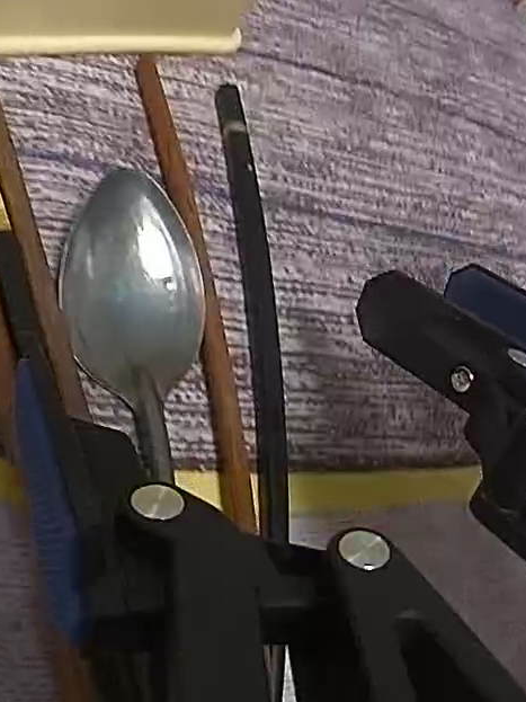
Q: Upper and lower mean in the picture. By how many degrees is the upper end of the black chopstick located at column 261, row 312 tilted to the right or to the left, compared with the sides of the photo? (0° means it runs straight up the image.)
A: 6° to the left
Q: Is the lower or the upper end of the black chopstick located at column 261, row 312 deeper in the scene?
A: the upper end
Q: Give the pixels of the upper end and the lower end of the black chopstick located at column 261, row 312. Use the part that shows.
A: column 224, row 83 and column 275, row 541
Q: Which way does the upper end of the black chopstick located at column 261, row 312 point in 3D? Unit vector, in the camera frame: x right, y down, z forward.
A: x=-0.11, y=-0.90, z=0.42
